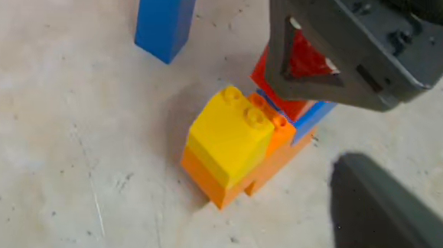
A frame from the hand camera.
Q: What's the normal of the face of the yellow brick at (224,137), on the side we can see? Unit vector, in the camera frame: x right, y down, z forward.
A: (-0.28, 0.04, -0.96)
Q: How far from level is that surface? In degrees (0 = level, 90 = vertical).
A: 48 degrees
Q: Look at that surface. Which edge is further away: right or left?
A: the left edge
